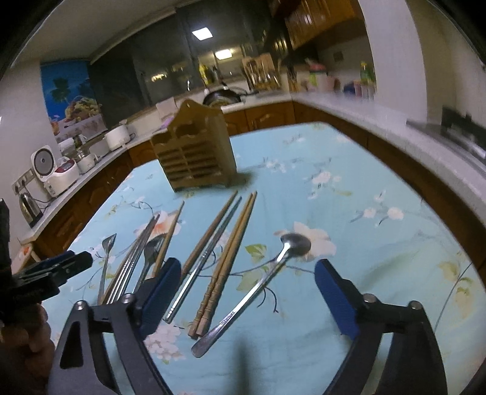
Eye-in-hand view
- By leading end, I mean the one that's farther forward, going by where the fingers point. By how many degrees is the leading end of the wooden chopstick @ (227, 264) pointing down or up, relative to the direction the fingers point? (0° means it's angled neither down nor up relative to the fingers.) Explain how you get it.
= Ends: upper (256, 191); lower (199, 335)
Axis, lower to upper (right, down, forward): [0.27, -0.57, 0.78]
Fingers: [0.02, -0.20, 0.98]
Result: 25° up
